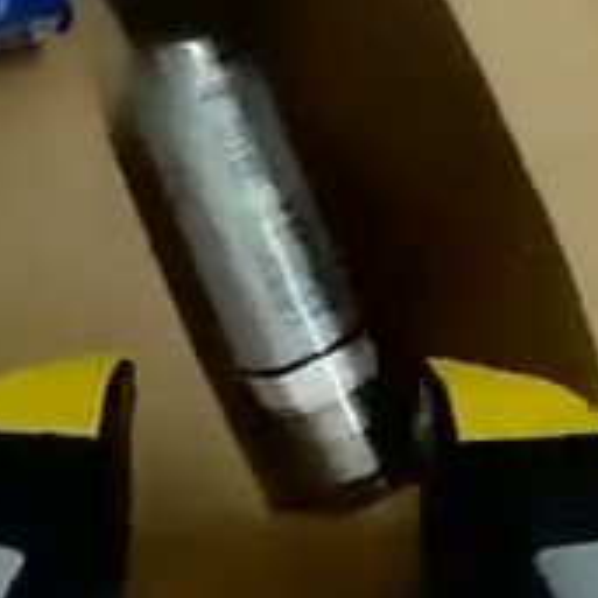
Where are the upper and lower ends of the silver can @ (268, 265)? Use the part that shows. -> (173, 42) and (367, 483)
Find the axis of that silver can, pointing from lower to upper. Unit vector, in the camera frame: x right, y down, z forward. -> x=-0.40, y=-0.91, z=-0.12
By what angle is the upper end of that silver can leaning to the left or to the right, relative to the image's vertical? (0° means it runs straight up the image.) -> left by 24°
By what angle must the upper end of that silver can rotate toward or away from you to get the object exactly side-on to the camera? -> turn it away from me by 4°
